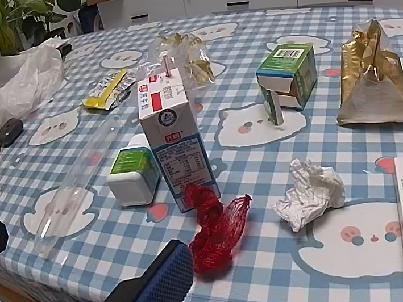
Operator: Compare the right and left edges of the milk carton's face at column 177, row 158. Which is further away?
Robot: right
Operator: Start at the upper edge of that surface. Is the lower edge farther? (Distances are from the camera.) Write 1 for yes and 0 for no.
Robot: 1
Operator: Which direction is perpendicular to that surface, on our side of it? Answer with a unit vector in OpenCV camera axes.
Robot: [0.21, 0.57, -0.79]
